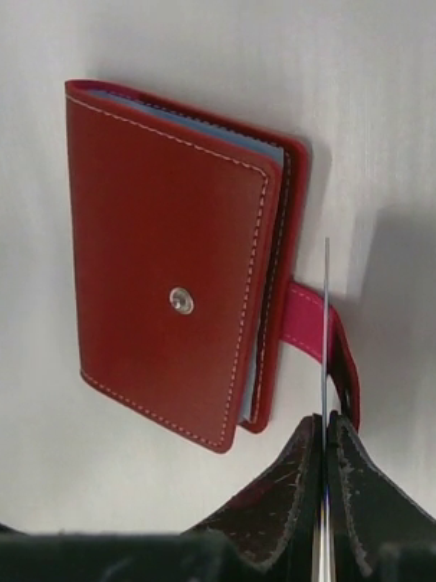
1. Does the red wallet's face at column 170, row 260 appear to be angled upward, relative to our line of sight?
No.
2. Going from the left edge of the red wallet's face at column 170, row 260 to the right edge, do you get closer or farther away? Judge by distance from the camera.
Closer.
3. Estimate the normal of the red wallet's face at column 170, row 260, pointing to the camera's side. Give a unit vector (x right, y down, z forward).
[-0.58, 0.34, -0.74]
